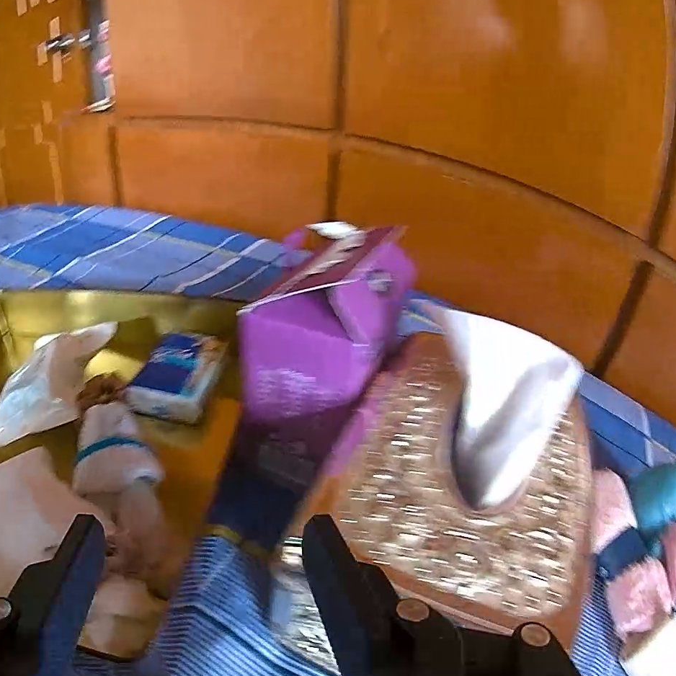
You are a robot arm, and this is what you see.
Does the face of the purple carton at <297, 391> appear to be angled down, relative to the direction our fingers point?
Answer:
Yes
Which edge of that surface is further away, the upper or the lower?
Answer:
Lower
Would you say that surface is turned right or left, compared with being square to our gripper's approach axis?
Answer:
Left
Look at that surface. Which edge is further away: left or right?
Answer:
Left
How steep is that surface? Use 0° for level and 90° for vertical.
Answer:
88°
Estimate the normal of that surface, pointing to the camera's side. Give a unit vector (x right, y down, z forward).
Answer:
(-0.32, 0.46, -0.83)
